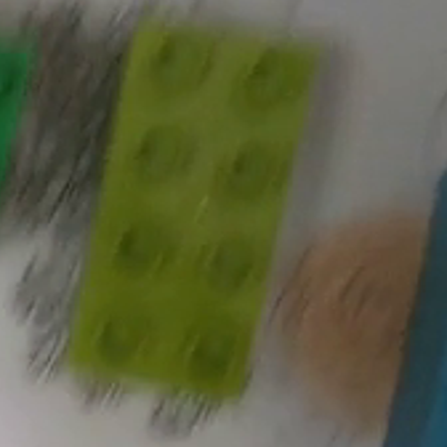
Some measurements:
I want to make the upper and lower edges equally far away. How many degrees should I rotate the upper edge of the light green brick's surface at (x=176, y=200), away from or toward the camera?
turn it 7 degrees toward the camera
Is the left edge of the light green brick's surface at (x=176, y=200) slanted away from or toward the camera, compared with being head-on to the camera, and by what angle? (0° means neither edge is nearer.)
11 degrees toward
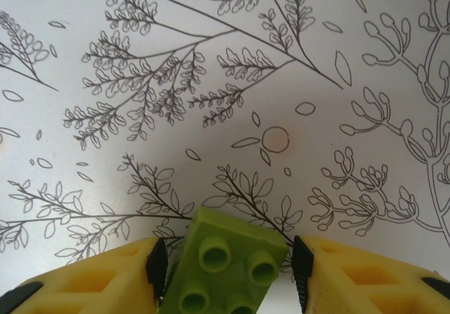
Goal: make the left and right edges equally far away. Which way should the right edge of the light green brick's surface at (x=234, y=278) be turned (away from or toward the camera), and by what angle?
turn it 6 degrees toward the camera
